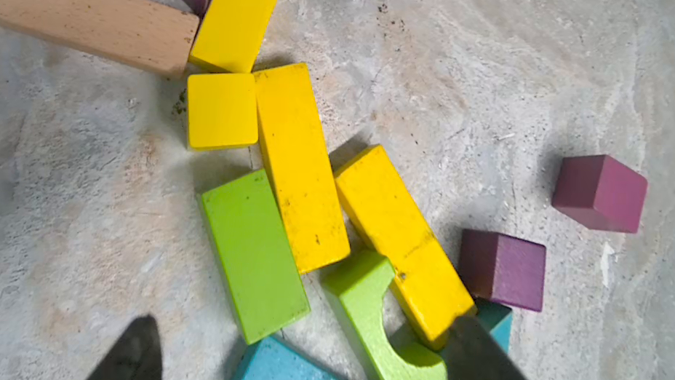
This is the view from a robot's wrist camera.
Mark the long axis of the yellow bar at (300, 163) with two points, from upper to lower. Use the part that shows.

(279, 66) and (322, 268)

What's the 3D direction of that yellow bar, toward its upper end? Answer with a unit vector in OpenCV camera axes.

(-0.23, -0.97, -0.08)

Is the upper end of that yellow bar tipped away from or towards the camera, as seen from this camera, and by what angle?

towards the camera by 1 degree

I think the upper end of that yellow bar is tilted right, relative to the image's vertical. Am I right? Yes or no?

no

